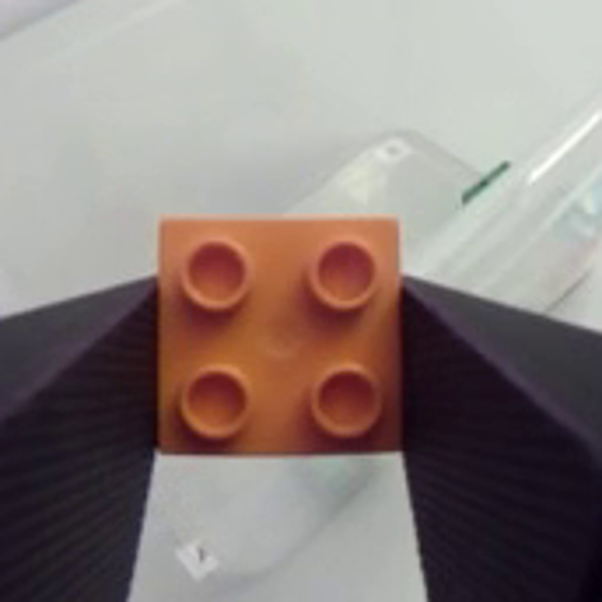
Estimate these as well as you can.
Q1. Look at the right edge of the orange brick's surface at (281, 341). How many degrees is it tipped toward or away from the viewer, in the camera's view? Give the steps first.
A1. Normal (right, down, forward): x=0.04, y=-0.01, z=-1.00
Result: 1 deg away

